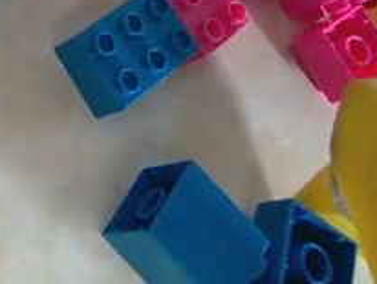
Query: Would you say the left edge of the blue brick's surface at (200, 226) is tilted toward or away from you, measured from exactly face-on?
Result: toward me
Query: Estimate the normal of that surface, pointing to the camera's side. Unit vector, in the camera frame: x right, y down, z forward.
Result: x=0.56, y=-0.15, z=-0.81
